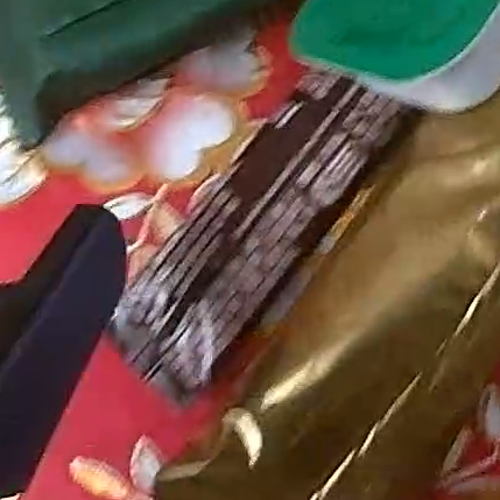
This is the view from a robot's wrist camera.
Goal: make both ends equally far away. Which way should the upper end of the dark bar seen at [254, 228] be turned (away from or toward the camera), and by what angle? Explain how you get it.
Ends: upper [370, 80]; lower [137, 374]
Axis, lower to upper (right, down, forward): x=0.61, y=-0.78, z=-0.11
Result: Turn it 5 deg away from the camera.
